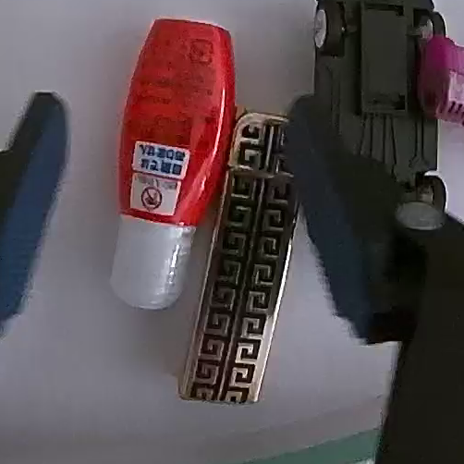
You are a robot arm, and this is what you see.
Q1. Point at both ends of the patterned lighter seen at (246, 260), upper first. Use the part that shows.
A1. (267, 113) and (220, 403)

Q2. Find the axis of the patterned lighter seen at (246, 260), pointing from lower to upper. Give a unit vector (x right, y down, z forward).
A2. x=0.14, y=-0.98, z=-0.11

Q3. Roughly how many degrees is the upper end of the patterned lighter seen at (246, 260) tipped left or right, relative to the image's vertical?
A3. right by 9°

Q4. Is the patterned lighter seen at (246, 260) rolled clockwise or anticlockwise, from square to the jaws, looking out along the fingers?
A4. clockwise

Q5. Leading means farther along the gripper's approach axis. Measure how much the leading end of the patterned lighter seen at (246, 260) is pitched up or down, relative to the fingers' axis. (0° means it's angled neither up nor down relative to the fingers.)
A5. up by 55°

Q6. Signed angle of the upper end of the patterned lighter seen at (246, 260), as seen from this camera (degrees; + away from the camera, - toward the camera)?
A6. -9

